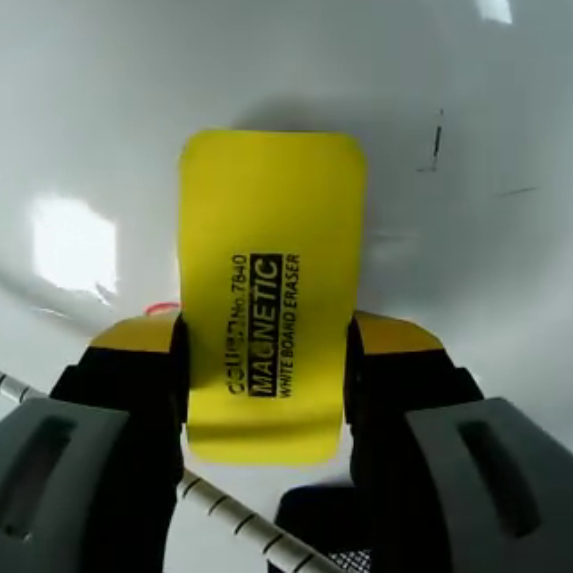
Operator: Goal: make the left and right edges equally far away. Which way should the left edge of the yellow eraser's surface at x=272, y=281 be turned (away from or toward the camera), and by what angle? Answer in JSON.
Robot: {"turn": "away", "degrees": 2}
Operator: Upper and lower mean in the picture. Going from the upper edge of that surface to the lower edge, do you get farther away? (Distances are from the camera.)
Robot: Yes
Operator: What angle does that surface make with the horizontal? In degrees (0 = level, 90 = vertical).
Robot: 5°
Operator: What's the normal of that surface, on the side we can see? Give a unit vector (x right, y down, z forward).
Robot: (0.08, 0.26, -0.96)
